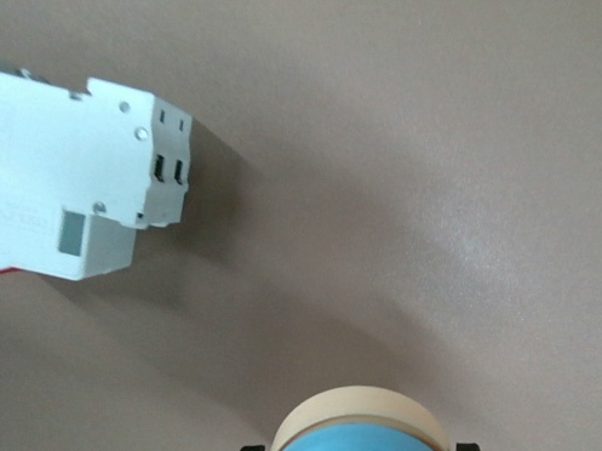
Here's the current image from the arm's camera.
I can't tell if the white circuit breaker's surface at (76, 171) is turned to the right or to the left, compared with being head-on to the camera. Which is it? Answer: Left.
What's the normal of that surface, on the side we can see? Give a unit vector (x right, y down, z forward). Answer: x=-0.11, y=0.05, z=-0.99
